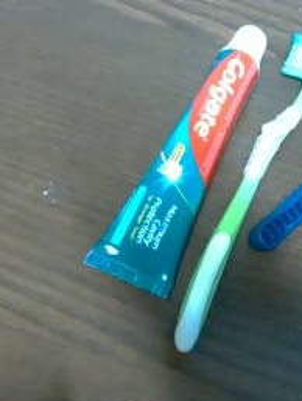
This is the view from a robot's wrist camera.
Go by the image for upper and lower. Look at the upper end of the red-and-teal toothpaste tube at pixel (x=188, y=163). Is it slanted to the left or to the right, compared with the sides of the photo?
to the right

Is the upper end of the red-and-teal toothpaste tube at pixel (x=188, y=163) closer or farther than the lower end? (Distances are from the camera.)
farther

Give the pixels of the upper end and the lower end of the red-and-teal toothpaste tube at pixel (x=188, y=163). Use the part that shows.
(x=257, y=28) and (x=126, y=284)

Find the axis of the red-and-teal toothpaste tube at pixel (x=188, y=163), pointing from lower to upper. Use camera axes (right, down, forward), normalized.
(0.42, -0.79, 0.44)

